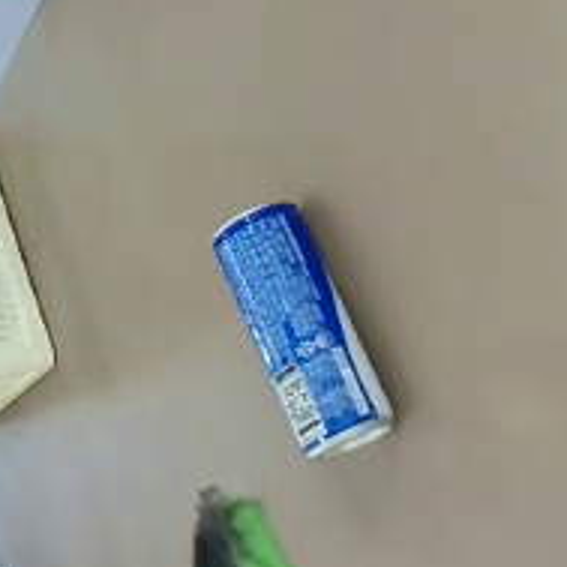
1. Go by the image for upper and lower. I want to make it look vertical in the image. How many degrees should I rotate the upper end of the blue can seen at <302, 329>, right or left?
Turn it 24 degrees right
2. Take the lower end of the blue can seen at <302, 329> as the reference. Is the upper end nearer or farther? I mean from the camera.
Farther
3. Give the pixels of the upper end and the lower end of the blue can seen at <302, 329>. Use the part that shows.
<247, 212> and <355, 448>
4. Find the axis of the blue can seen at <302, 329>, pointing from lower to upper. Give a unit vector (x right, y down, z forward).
(-0.41, -0.87, 0.28)
